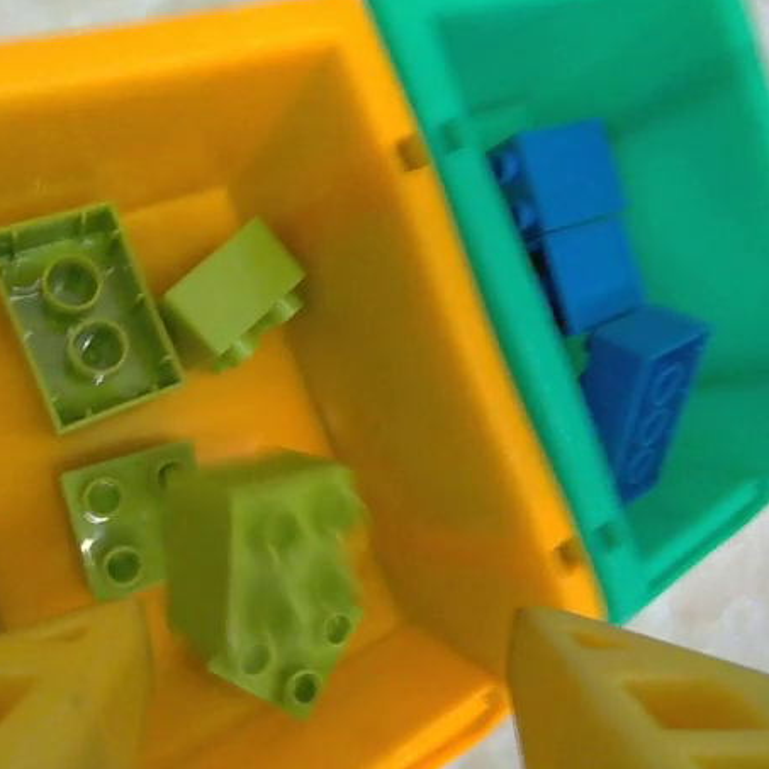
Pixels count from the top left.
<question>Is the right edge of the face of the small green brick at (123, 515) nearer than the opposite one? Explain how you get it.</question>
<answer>Normal (right, down, forward): x=0.50, y=-0.12, z=-0.86
Result: no</answer>
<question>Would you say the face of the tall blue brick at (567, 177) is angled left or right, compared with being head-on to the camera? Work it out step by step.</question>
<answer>Normal (right, down, forward): x=0.48, y=-0.07, z=-0.87
Result: right</answer>
